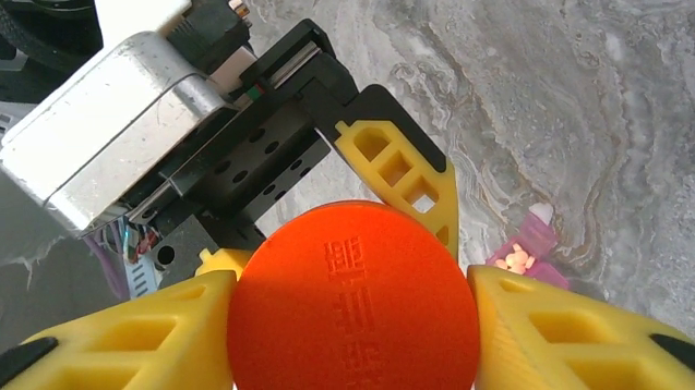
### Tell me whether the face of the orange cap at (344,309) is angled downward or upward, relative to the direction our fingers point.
Up

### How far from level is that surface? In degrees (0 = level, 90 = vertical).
24 degrees

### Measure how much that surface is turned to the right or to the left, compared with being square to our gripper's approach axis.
2 degrees left

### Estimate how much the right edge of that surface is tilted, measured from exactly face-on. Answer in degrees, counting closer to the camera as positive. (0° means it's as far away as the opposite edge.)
3

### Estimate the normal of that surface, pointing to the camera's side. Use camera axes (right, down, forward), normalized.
x=-0.04, y=-0.06, z=-1.00

